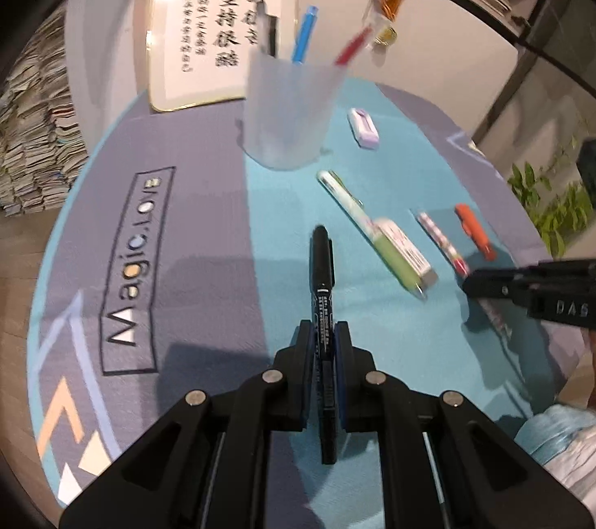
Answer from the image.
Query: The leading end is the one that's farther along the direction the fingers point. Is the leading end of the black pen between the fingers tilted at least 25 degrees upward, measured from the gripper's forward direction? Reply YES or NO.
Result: YES
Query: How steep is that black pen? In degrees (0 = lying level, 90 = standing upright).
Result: 3 degrees
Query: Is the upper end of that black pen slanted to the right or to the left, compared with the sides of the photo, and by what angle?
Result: To the left by 2 degrees
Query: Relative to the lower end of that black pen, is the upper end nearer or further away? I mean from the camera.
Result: Further away
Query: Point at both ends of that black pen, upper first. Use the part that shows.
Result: (320, 225) and (328, 464)
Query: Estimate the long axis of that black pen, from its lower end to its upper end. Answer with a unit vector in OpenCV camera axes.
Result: x=0.03, y=-0.83, z=0.55
